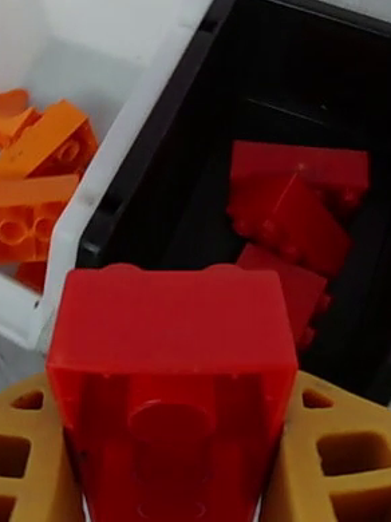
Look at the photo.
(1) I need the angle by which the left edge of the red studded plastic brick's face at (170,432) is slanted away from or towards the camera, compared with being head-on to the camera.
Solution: 0 deg
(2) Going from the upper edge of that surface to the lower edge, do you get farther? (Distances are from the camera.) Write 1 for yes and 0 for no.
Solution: 1
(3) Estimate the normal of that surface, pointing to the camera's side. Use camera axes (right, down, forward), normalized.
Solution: (0.04, 0.50, -0.86)
